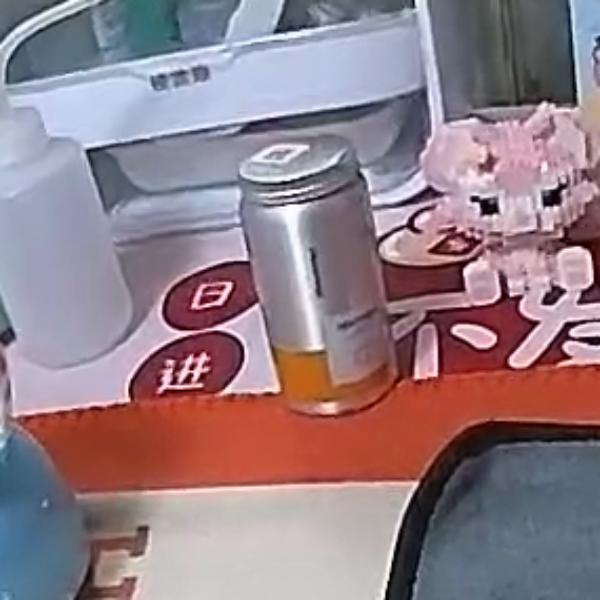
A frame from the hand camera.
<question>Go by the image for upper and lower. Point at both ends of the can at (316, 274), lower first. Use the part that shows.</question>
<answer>(344, 412) and (289, 136)</answer>
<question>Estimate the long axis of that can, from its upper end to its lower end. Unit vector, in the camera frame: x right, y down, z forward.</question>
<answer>(0.20, 0.89, 0.41)</answer>
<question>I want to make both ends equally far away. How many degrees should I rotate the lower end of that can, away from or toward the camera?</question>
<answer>turn it 24 degrees toward the camera</answer>
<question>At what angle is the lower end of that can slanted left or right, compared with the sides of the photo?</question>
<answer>11 degrees right</answer>
